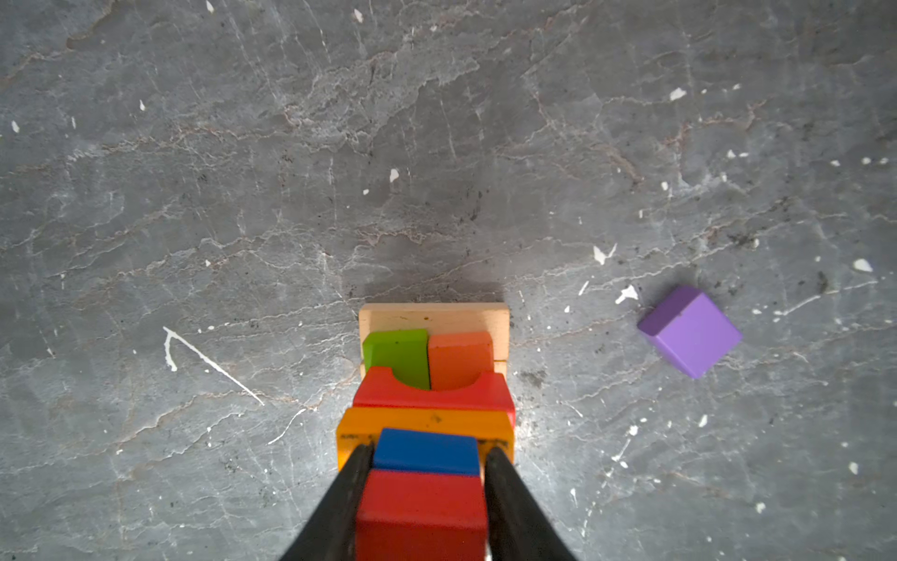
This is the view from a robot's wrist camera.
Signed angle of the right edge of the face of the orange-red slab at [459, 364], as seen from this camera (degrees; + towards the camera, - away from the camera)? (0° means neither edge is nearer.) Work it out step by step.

Normal (right, down, forward): [-0.02, 0.09, -1.00]
Result: 0

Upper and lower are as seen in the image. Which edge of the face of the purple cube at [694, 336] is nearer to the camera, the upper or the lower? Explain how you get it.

Normal (right, down, forward): [-0.01, 0.18, -0.98]
Result: upper

